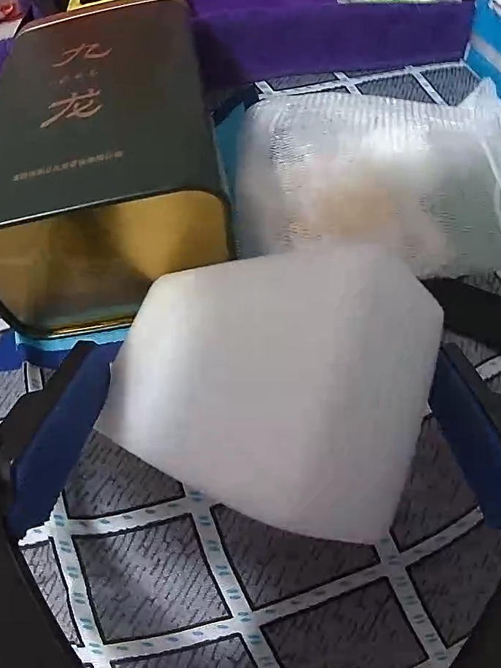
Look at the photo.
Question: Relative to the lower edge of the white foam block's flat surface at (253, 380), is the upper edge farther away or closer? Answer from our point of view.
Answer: farther away

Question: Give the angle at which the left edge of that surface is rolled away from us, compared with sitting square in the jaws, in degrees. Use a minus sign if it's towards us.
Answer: 33

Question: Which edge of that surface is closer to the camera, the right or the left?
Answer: the right edge

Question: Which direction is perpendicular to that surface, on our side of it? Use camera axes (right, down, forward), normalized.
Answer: (-0.56, -0.33, -0.76)

